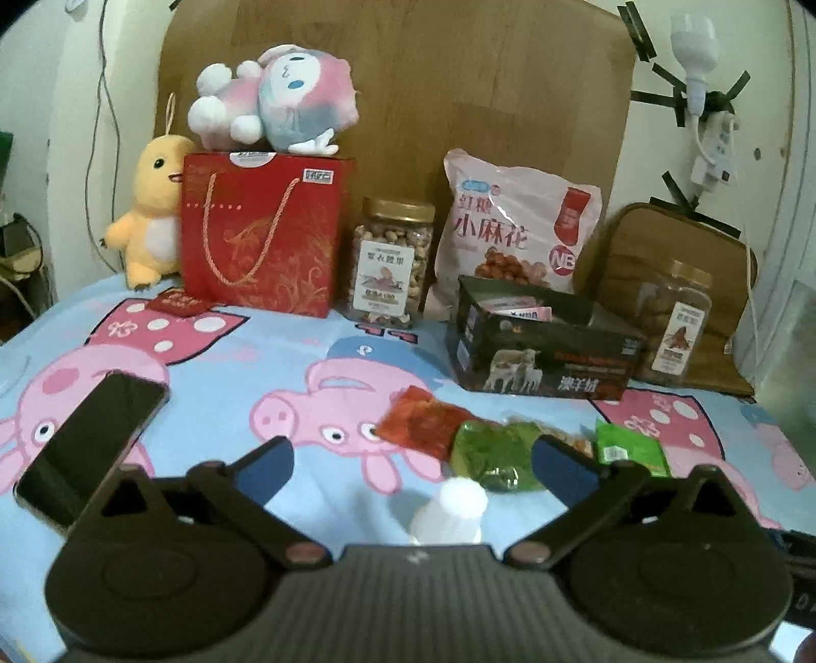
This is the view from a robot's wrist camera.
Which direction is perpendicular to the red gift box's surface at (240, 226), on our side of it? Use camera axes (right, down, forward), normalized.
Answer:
x=0.02, y=0.45, z=-0.89
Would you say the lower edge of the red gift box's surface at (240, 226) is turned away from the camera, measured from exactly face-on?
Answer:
Yes
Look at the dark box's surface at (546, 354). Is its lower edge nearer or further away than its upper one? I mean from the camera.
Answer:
Further away
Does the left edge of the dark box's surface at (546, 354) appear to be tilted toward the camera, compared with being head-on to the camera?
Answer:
Yes
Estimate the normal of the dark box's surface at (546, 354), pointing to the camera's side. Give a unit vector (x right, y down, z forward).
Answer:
x=0.07, y=0.40, z=-0.91
